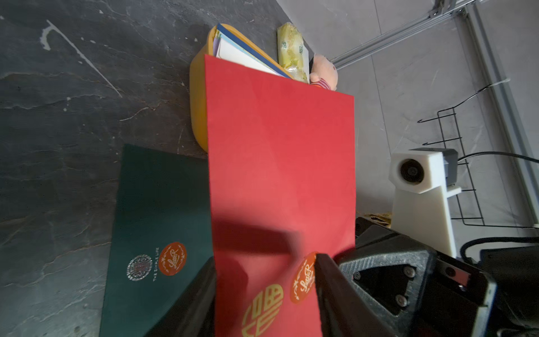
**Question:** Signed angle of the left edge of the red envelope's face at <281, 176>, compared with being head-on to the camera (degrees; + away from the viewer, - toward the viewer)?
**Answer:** -35

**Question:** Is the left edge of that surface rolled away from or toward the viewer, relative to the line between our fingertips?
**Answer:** toward the viewer

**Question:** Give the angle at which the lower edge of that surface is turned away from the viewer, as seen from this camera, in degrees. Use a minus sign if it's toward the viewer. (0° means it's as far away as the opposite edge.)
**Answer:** 4

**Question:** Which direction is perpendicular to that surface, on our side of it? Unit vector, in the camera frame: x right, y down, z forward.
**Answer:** [0.52, 0.03, -0.85]

